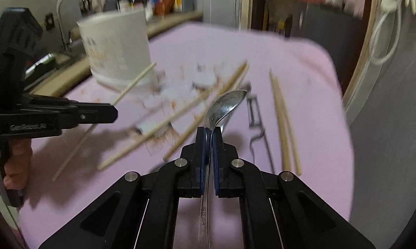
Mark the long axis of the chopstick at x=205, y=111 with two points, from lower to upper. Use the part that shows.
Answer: x=163, y=160 and x=247, y=61
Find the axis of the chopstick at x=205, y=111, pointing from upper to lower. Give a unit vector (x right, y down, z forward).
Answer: (-0.51, 0.67, -0.54)
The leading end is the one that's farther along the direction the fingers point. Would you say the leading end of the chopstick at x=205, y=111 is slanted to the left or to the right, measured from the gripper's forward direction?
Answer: to the right
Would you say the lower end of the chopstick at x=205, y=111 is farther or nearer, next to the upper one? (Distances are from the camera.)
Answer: nearer
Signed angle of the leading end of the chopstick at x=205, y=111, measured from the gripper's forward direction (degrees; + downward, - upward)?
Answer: -24
